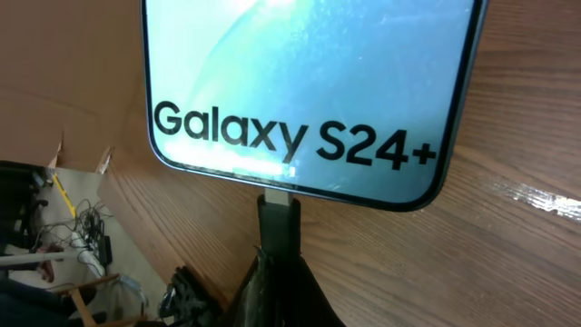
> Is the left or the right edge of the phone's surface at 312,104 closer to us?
Right.
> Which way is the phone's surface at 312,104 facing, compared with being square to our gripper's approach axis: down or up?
Up.
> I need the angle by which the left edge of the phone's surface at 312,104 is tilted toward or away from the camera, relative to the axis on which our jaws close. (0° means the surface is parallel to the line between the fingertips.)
14 degrees away.
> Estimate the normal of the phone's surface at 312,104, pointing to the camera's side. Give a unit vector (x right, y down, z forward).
(-0.24, 0.24, -0.94)
